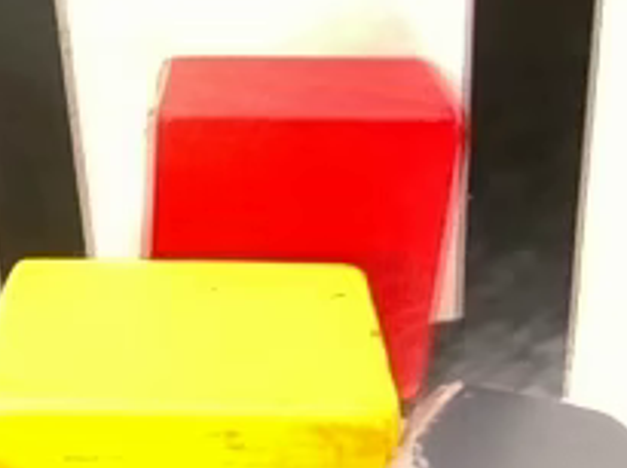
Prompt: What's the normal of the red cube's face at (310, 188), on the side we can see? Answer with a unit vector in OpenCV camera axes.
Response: x=0.09, y=0.29, z=-0.95

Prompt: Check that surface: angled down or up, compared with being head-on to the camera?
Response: Down

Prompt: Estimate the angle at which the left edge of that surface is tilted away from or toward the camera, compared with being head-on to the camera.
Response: 5° toward

